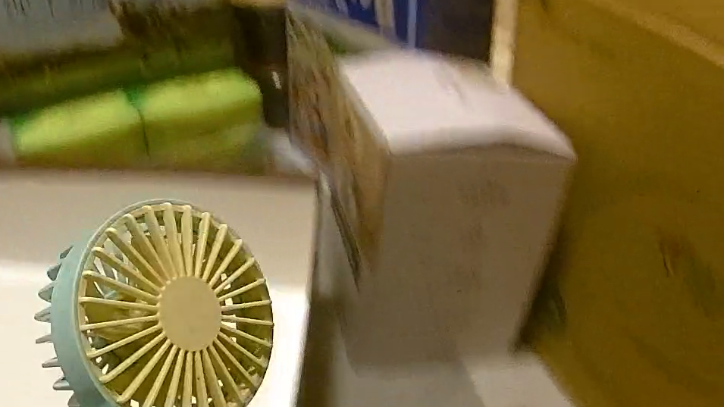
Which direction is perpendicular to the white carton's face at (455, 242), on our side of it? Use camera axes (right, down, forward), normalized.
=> (0.24, 0.53, -0.82)
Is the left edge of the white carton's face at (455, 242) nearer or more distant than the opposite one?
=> Nearer.
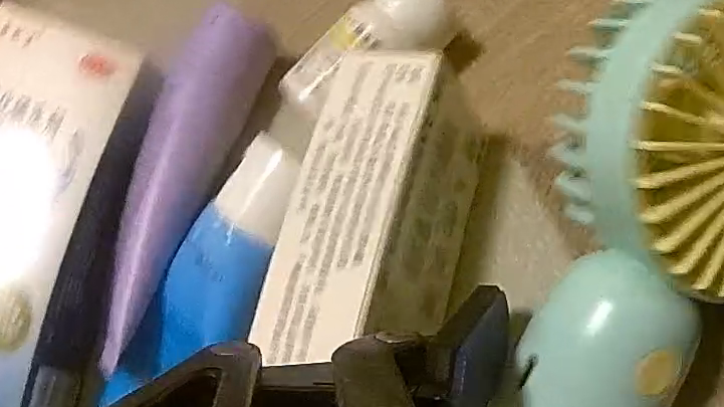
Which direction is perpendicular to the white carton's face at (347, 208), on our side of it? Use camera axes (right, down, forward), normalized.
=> (-0.44, -0.37, -0.82)
